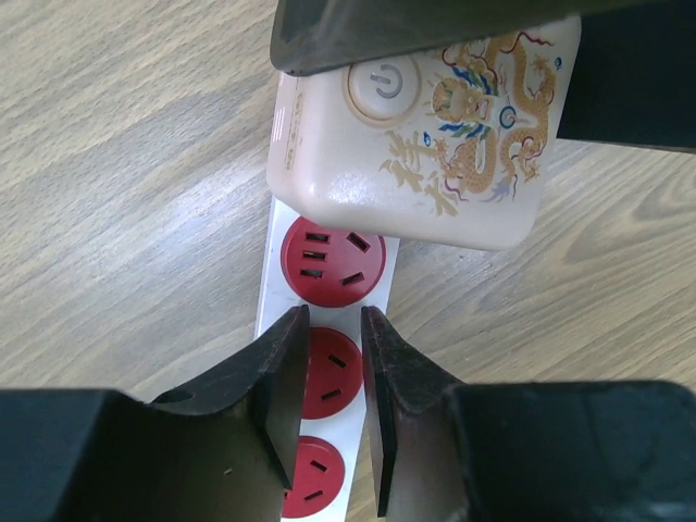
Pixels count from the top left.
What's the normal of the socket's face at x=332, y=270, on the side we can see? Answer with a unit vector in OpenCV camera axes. [0.17, 0.32, -0.93]
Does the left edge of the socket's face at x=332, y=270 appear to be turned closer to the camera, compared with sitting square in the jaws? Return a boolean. True
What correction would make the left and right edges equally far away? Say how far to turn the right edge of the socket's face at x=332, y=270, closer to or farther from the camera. Turn it closer to the camera by 8°
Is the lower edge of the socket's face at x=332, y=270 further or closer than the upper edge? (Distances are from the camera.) Further
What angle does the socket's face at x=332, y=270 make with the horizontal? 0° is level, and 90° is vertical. 9°
